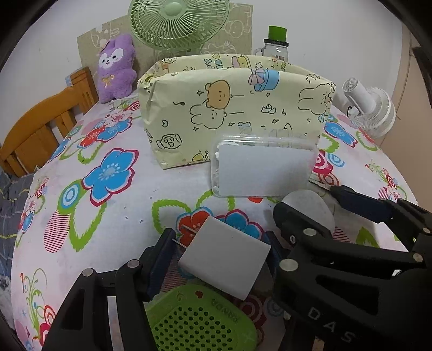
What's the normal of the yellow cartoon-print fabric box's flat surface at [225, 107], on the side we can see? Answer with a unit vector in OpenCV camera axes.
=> x=0.23, y=0.74, z=-0.63
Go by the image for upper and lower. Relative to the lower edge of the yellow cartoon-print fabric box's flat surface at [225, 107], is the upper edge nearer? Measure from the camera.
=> yes
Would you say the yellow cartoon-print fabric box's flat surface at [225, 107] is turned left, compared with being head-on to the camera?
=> no
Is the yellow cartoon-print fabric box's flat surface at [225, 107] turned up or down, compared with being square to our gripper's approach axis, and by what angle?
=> 38° down
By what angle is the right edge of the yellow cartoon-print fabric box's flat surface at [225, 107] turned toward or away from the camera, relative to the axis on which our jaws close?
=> 14° away
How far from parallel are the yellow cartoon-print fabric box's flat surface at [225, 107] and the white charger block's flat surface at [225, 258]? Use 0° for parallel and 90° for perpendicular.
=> 88°
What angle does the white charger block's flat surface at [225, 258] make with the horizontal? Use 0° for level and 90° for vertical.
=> 1°
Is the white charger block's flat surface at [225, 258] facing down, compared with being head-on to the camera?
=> no
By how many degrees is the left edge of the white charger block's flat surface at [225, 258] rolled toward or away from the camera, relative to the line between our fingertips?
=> 1° away
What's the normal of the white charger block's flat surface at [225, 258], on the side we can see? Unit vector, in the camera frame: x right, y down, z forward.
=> x=-0.01, y=-0.68, z=-0.74
